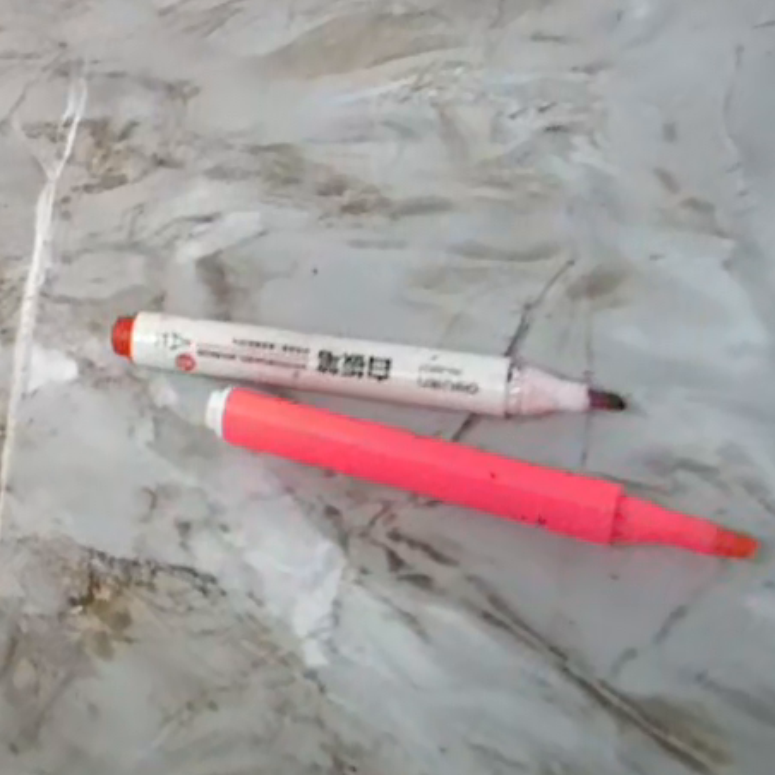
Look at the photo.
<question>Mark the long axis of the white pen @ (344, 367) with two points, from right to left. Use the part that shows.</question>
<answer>(626, 406) and (111, 335)</answer>
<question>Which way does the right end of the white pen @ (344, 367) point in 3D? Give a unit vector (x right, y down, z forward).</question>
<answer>x=0.99, y=0.12, z=-0.11</answer>
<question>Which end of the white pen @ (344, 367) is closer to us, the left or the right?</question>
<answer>The right end.</answer>
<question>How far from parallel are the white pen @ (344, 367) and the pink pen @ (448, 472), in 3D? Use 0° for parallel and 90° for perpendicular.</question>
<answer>6 degrees.</answer>
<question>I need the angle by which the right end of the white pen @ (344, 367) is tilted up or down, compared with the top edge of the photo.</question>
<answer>Down by 8 degrees.</answer>
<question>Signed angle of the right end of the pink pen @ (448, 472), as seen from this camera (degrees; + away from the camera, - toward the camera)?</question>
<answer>-8</answer>
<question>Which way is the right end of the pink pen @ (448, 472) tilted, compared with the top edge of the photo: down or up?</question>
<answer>Down.</answer>
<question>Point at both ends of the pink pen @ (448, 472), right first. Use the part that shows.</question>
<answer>(756, 553) and (204, 407)</answer>
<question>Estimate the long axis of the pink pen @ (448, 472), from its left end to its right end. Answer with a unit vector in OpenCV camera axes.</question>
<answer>x=0.96, y=0.21, z=-0.18</answer>
